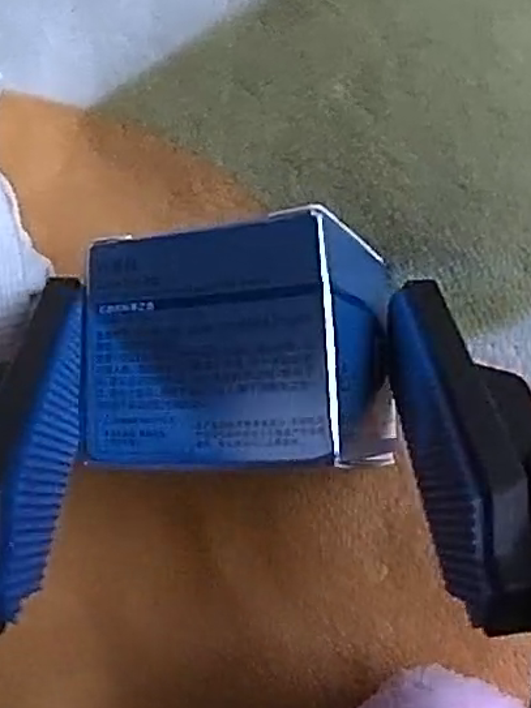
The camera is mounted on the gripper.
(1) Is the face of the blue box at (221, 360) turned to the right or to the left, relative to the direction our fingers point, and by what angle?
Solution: 25 degrees left
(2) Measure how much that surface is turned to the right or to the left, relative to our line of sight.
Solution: 23 degrees left
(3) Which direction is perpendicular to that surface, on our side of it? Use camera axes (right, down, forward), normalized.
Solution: (-0.34, 0.01, -0.94)
